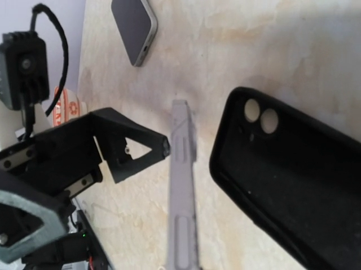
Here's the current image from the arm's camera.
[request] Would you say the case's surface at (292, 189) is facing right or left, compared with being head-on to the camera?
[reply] left
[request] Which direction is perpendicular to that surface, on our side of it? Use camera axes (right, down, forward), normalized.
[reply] (-0.85, 0.02, -0.53)
